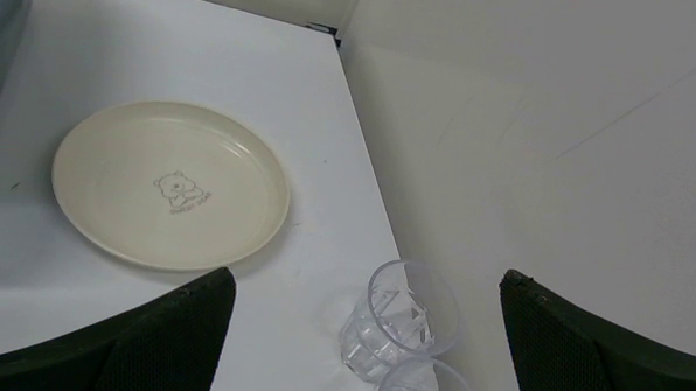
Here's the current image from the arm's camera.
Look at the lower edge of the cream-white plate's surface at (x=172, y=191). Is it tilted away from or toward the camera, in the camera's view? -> toward
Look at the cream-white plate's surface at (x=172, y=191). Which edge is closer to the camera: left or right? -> left
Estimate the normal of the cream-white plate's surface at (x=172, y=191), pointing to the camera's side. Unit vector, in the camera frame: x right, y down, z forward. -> x=0.38, y=-0.61, z=-0.69
